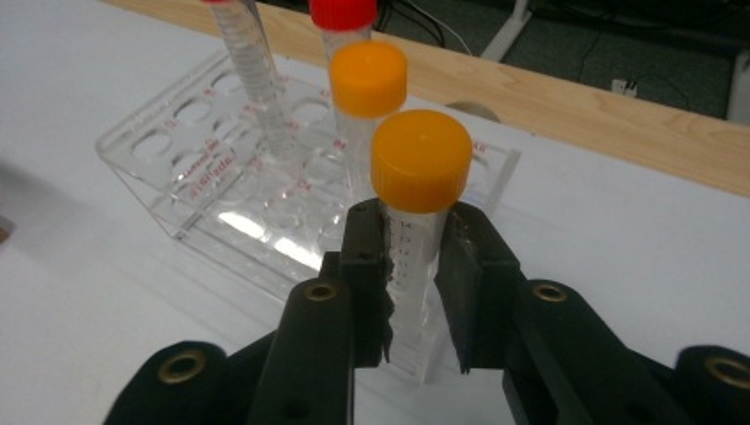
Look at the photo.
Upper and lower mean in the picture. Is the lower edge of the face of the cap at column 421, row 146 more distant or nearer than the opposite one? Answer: nearer
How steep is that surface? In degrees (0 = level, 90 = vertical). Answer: 1°
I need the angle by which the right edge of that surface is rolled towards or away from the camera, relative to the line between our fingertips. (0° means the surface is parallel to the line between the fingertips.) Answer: 2° towards
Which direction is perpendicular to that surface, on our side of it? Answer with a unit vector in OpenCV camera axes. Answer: (-0.02, -0.58, -0.82)
